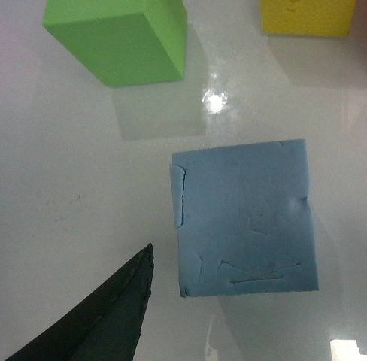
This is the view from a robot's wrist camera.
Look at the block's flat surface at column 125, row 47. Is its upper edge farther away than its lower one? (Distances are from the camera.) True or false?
false
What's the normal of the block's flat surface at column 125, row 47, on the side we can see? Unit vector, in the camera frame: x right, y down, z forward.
x=-0.01, y=0.97, z=-0.25
